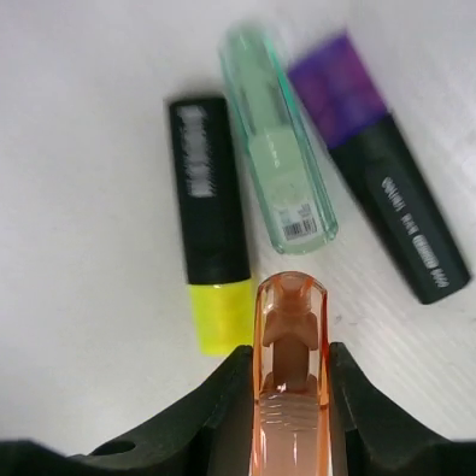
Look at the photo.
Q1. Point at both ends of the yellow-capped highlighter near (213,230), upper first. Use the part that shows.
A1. (197,96) and (228,354)

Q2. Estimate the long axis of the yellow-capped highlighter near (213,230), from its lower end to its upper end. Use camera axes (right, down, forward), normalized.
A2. x=-0.10, y=-0.98, z=-0.14

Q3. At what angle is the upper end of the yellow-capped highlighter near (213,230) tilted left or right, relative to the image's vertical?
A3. Left by 7 deg

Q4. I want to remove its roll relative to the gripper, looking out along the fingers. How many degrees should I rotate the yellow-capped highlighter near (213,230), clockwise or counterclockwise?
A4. Turn it clockwise by 4 deg

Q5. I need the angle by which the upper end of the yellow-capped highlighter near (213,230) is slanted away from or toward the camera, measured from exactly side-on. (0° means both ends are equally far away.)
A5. Toward the camera by 8 deg

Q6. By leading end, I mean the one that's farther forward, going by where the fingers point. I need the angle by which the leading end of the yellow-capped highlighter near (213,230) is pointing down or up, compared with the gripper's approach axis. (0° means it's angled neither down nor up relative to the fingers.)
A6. Up by 56 deg

